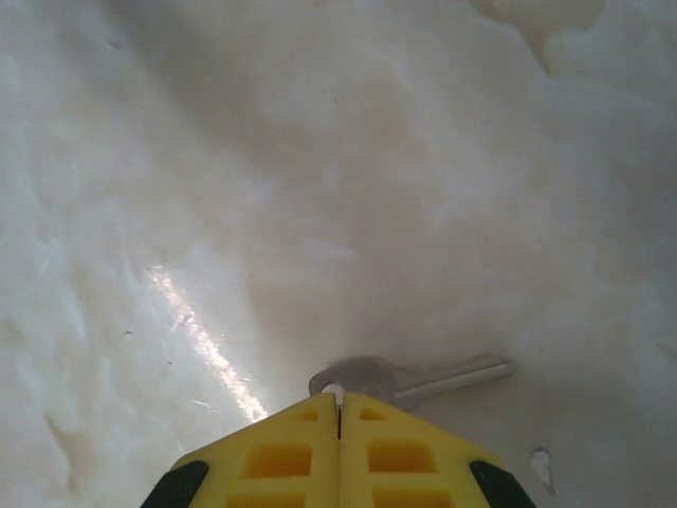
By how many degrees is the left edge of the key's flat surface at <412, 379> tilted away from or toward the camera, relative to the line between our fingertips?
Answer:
Away by 8 deg.
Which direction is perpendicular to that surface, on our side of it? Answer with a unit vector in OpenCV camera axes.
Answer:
[-0.15, -0.07, -0.99]
